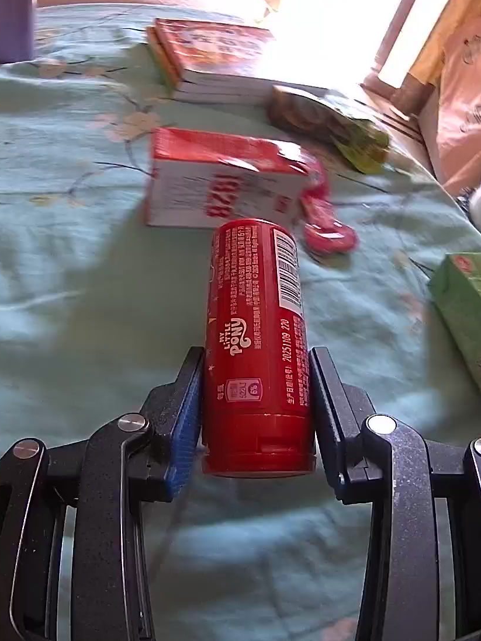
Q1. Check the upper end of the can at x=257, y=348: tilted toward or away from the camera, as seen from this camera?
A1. Away

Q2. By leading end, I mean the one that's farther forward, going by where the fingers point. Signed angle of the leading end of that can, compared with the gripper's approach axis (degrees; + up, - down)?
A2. 39

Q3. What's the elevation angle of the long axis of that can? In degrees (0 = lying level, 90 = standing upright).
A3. 3 degrees

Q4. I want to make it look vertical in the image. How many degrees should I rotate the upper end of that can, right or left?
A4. 0 degrees

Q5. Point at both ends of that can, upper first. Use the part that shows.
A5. x=257, y=218 and x=257, y=477

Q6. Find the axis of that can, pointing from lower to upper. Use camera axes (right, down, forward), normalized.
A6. [0.02, -0.89, 0.45]

